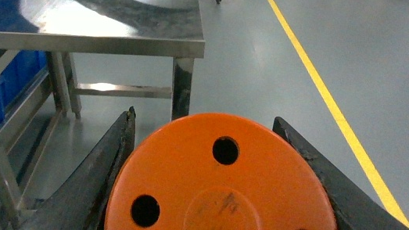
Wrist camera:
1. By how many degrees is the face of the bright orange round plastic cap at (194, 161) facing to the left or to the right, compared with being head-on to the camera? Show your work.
Normal (right, down, forward): [0.12, -0.30, -0.95]
Result: 5° right
